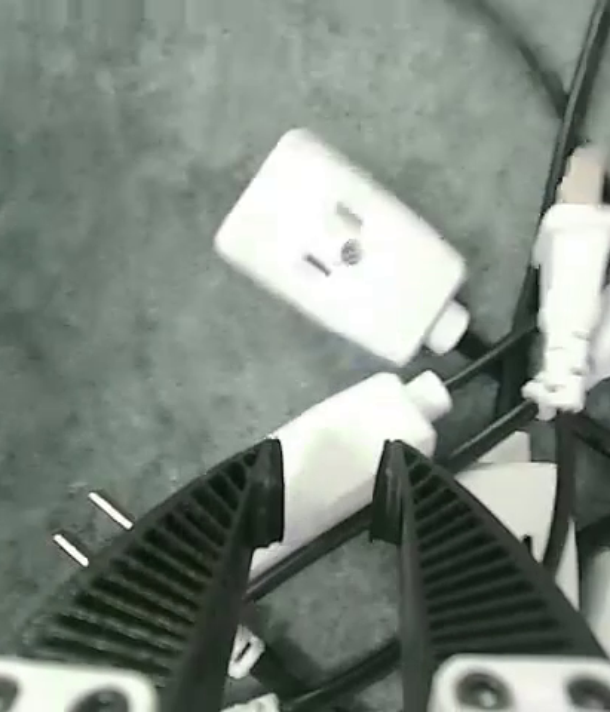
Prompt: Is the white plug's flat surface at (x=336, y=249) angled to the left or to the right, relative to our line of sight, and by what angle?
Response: left by 2 degrees

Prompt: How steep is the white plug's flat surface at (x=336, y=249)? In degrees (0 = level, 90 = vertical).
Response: 4 degrees

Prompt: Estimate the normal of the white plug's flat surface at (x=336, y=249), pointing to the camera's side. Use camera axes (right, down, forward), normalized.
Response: x=-0.09, y=0.04, z=-1.00

